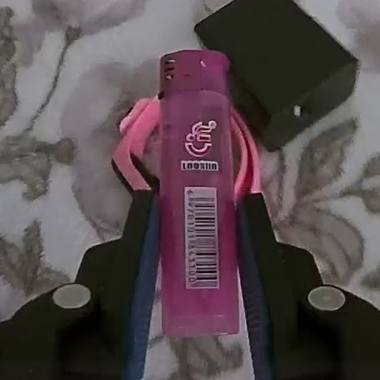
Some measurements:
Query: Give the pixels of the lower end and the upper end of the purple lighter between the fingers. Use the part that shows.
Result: (201, 336) and (193, 49)
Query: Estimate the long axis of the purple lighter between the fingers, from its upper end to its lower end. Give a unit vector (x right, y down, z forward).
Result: x=0.02, y=0.99, z=-0.11
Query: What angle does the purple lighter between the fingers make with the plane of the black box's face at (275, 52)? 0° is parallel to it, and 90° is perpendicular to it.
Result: 10 deg
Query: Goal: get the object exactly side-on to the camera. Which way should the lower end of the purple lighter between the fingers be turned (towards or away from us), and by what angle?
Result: turn it 7 deg away from us
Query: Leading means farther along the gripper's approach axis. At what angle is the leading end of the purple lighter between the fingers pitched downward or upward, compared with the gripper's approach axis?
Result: 55 deg up
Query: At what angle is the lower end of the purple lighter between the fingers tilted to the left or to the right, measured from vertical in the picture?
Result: 1 deg right
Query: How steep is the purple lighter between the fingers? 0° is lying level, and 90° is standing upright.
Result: 5 deg
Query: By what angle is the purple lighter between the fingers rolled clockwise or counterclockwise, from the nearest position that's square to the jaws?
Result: 2 deg CCW
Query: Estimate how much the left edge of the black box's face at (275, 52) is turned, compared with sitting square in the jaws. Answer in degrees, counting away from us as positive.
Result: 13
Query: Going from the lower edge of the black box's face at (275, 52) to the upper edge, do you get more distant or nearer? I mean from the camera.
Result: more distant
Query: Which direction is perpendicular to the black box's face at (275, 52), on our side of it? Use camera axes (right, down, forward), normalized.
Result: x=-0.23, y=-0.28, z=-0.93
